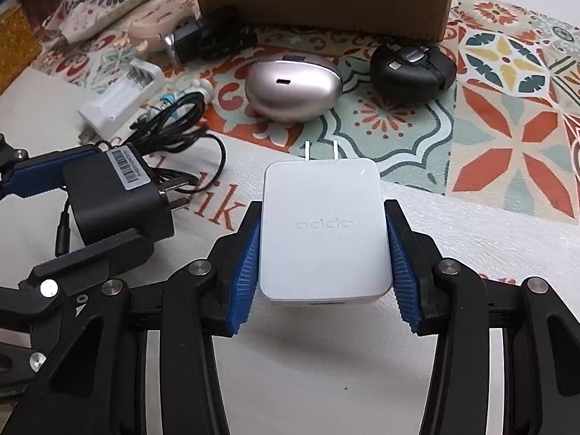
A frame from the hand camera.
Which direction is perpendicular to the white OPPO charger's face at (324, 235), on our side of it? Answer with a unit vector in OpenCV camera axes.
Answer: x=-0.11, y=-0.37, z=-0.92
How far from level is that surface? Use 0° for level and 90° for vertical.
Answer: 4°
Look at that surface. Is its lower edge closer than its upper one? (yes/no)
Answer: Yes
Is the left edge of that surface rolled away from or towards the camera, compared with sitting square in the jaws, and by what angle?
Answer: Away by 1°
